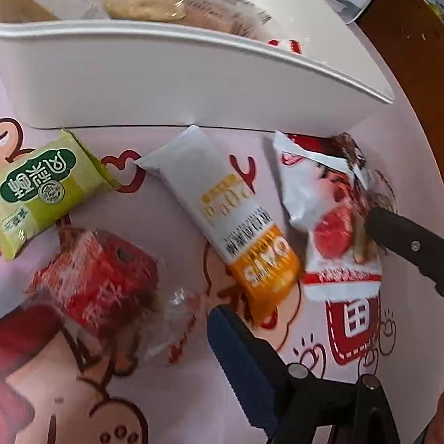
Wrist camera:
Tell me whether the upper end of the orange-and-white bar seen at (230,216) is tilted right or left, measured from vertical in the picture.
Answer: left
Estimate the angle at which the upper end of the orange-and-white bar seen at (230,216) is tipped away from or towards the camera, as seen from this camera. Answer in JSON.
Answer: {"direction": "towards", "degrees": 2}
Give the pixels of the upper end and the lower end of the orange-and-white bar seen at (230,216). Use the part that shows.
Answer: (166,136) and (286,302)
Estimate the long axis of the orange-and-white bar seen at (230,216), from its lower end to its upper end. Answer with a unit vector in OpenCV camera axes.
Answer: [-0.60, -0.80, -0.03]
